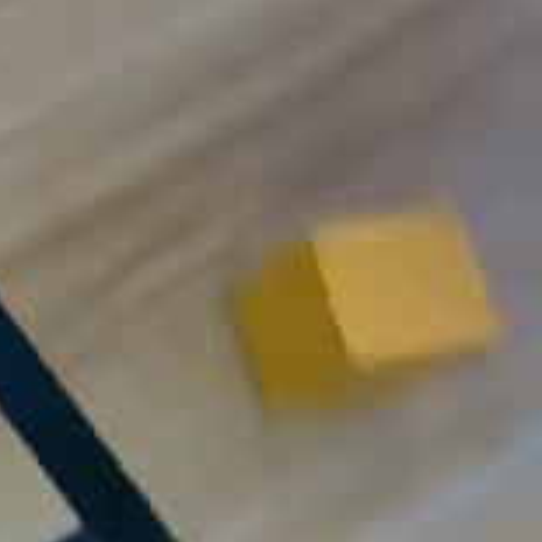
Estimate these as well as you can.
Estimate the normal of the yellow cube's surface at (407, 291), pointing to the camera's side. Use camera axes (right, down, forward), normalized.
x=0.47, y=-0.37, z=-0.80

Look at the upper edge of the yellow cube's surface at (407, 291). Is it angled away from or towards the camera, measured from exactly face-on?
Away

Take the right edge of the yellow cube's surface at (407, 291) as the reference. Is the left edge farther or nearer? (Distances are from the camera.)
Nearer

